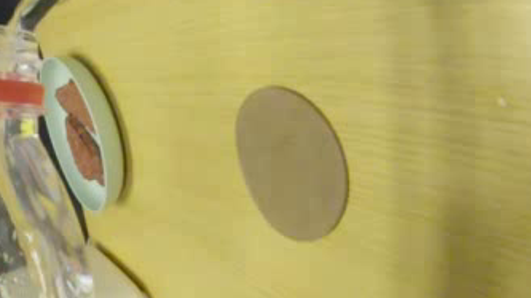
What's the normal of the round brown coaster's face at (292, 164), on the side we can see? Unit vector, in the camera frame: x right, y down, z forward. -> x=-0.79, y=0.23, z=-0.56
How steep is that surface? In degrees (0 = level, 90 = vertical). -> 1°
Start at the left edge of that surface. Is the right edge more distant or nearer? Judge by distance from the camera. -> nearer
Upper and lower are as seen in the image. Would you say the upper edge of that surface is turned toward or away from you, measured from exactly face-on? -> toward
